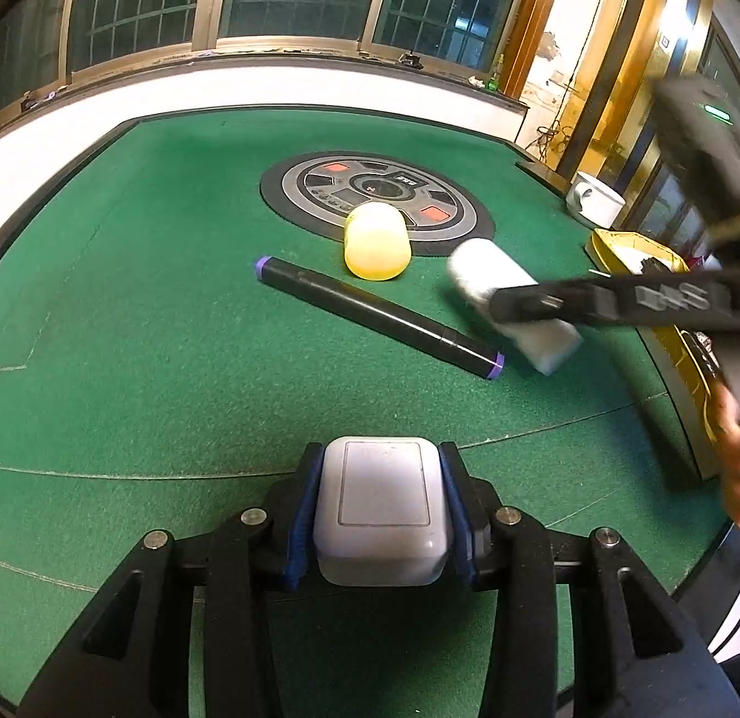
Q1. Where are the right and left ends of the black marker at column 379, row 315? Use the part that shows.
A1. column 501, row 371 and column 256, row 264

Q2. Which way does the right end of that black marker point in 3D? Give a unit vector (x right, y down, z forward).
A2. [0.90, 0.41, -0.11]

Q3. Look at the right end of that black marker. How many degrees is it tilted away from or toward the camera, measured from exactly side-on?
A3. toward by 9°

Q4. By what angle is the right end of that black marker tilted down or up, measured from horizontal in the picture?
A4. down by 24°

